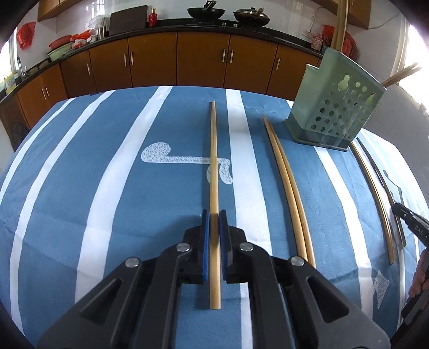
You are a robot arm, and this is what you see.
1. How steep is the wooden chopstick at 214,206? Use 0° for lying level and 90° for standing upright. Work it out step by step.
Ends: upper 213,101; lower 215,309
Axis, lower to upper (right, down, forward): [-0.01, -0.77, 0.63]
Up: [0.10, -0.62, -0.78]
Result: 1 deg
